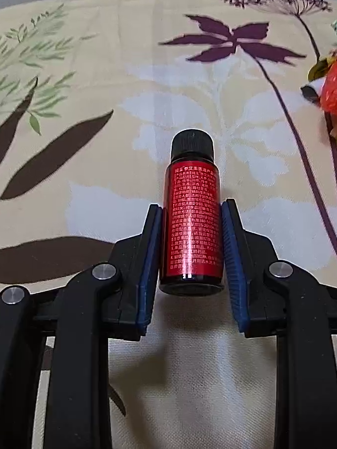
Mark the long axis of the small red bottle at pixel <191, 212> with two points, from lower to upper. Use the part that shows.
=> <192, 295> and <190, 129>
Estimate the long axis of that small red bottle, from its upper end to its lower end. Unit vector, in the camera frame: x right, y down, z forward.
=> x=-0.04, y=0.87, z=-0.48
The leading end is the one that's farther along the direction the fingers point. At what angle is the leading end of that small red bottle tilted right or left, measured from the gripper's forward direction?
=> 0 degrees
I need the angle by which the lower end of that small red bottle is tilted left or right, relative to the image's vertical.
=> 1 degree right
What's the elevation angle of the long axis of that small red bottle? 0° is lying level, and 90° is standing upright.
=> 0 degrees
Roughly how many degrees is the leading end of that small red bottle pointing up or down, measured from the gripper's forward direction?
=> 29 degrees up
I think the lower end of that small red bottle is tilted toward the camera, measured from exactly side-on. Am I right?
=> yes
